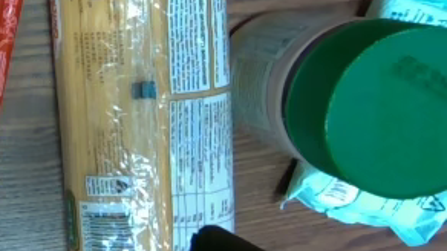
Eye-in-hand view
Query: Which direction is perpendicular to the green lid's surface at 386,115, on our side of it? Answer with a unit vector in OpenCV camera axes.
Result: x=0.46, y=0.24, z=-0.86
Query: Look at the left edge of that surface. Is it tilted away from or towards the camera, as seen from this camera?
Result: towards
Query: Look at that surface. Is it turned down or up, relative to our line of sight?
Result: down
